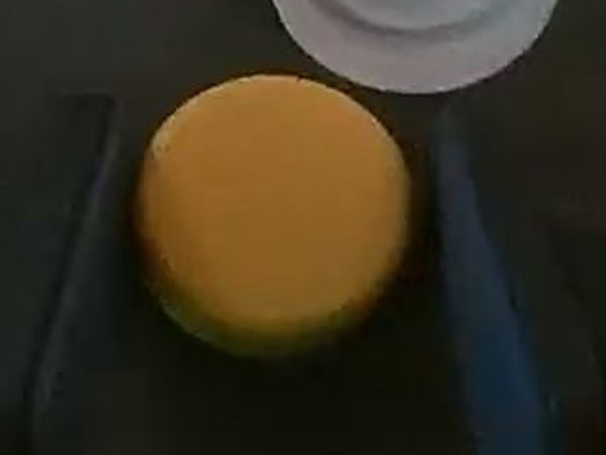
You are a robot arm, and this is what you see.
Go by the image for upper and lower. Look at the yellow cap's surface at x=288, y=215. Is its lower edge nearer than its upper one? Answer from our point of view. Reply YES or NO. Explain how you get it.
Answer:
Normal (right, down, forward): x=0.08, y=-0.27, z=-0.96
Result: YES
